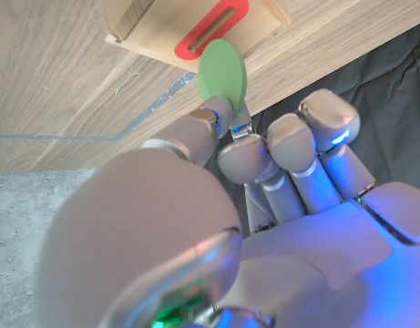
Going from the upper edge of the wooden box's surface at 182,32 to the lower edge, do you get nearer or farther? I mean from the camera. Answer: farther
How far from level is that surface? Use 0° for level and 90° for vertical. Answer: 5°
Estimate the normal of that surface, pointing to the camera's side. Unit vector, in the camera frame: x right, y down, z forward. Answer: [0.17, 0.98, -0.11]
